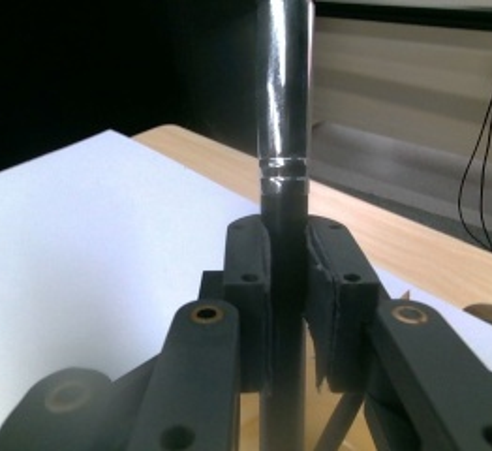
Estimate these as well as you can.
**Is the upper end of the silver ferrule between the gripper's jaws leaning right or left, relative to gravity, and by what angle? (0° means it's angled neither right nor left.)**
1 deg right

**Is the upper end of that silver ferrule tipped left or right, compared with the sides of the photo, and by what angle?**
0 deg

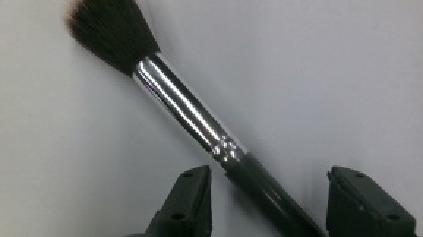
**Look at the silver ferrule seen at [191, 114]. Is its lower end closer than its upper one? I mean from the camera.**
yes

